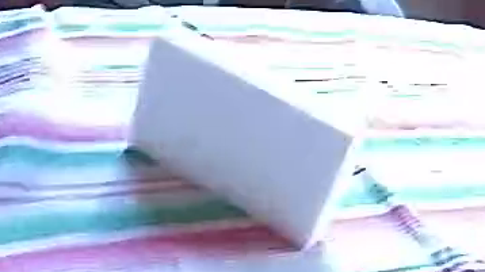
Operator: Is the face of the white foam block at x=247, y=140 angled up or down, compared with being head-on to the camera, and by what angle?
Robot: down by 17°
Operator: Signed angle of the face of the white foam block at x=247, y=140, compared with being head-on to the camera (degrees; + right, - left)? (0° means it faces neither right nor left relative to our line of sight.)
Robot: -29
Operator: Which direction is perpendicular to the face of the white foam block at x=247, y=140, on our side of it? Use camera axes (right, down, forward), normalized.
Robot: x=-0.47, y=0.26, z=-0.84
